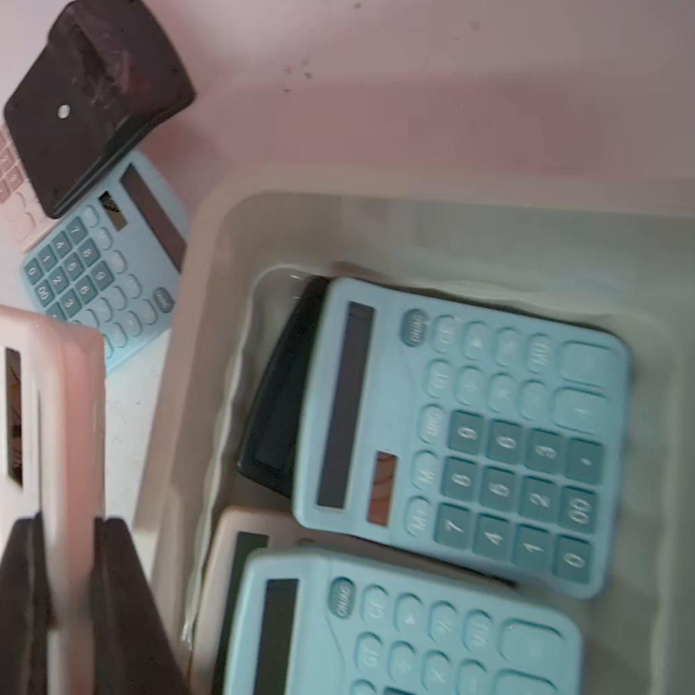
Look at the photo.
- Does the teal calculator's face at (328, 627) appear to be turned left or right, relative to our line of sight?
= right
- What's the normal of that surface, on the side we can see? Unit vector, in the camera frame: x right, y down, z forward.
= x=0.37, y=-0.02, z=-0.93
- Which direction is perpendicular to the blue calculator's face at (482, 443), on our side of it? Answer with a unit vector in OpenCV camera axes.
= x=0.35, y=-0.04, z=-0.94
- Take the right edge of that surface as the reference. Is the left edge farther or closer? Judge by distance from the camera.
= closer
